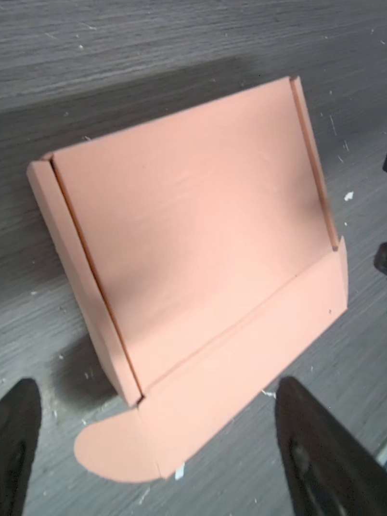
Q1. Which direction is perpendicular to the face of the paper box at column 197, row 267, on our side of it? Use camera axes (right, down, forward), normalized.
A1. (0.57, 0.09, -0.82)

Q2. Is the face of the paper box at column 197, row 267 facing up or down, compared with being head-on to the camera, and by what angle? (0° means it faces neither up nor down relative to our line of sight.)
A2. 8 deg down

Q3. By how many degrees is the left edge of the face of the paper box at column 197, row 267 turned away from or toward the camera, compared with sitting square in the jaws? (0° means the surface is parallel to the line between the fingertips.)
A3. 27 deg toward

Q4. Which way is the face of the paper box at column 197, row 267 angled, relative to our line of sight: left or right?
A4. right

